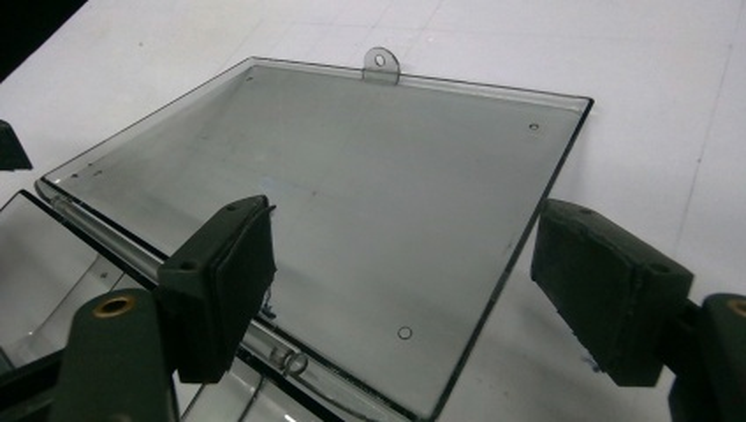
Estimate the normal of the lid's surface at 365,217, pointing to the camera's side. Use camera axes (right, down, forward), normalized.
[-0.32, -0.50, -0.81]

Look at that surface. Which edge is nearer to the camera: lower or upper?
The lower edge.

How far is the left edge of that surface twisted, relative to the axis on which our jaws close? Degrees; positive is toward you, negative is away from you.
-19

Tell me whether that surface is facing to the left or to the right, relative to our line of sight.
To the left.

